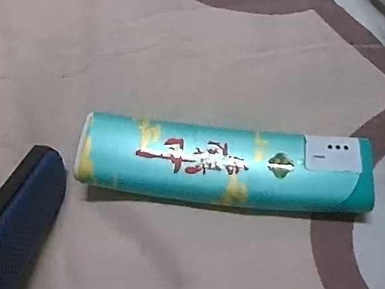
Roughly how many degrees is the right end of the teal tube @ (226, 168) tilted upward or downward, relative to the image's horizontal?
8° downward
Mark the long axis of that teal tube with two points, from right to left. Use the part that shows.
(376, 182) and (77, 142)
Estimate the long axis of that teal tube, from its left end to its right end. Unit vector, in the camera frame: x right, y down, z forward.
x=0.99, y=0.15, z=-0.03
